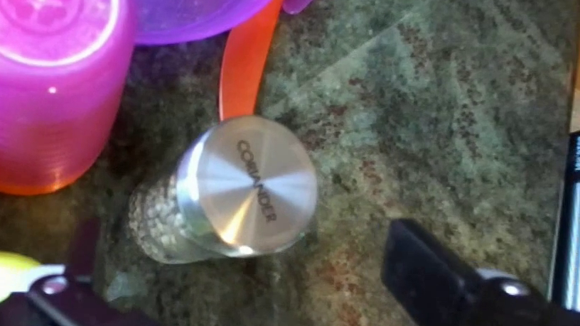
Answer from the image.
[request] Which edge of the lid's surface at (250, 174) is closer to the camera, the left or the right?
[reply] left
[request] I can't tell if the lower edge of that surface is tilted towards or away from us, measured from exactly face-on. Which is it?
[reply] towards
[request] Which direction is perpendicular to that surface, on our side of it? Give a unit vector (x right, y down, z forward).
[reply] x=0.47, y=-0.26, z=-0.84
